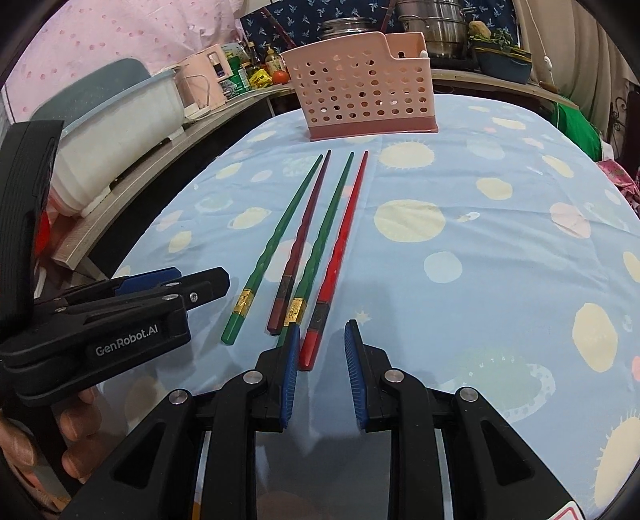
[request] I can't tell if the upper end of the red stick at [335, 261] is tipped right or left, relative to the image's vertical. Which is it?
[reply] Right.
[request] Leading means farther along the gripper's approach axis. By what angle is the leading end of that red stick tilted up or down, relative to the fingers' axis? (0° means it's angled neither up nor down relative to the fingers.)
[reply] Up by 37 degrees.
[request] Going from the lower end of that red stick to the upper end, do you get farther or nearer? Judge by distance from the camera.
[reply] Farther.
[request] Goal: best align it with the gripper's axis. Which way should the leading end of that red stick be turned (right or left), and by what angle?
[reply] Turn it left by 18 degrees.
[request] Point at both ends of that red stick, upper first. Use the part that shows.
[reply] [366, 151] and [303, 371]
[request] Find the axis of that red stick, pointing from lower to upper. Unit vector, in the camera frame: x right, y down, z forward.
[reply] x=0.25, y=-0.74, z=0.62
